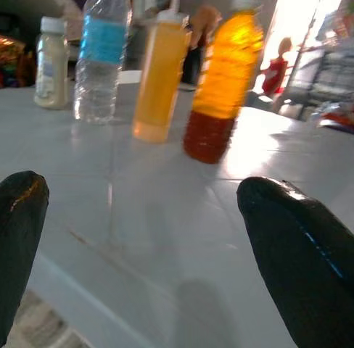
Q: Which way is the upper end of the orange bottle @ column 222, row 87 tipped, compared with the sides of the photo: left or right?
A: right
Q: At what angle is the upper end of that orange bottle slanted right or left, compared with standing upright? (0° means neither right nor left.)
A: right by 2 degrees
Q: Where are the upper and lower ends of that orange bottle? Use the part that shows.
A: column 253, row 0 and column 196, row 159
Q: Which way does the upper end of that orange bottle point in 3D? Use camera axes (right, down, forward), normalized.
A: (0.29, -0.88, -0.37)
